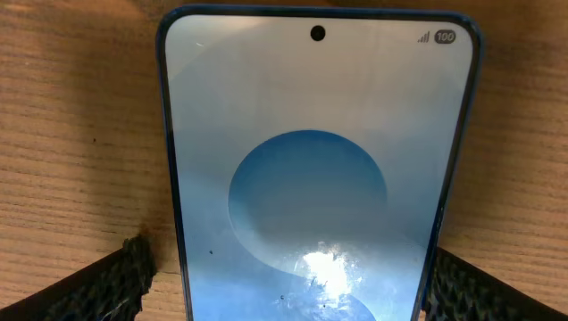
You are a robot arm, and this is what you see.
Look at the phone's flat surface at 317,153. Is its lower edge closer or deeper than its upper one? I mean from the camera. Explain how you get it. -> Normal (right, down, forward): (-0.03, 0.32, -0.95)
Result: deeper
